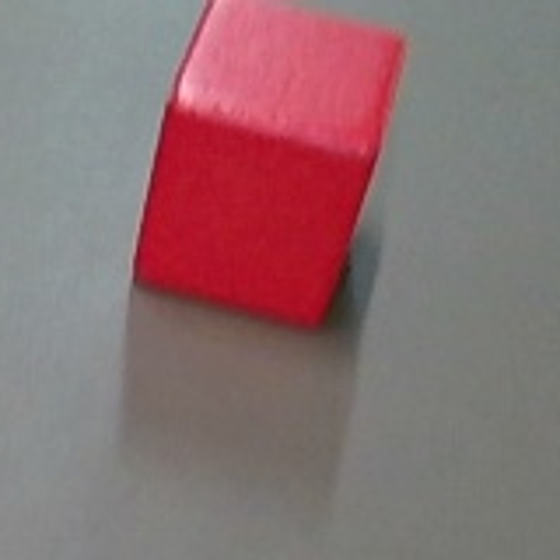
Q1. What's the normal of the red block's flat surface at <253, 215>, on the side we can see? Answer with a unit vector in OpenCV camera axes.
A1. (-0.09, 0.46, -0.88)

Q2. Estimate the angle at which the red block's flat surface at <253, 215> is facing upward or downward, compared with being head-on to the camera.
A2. 25 degrees downward

